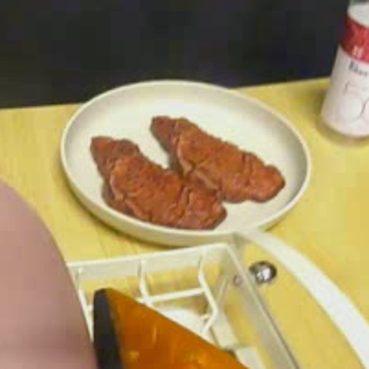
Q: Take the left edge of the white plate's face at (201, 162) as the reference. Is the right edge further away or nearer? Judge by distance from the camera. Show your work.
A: Normal (right, down, forward): (0.14, -0.71, -0.69)
Result: Further away
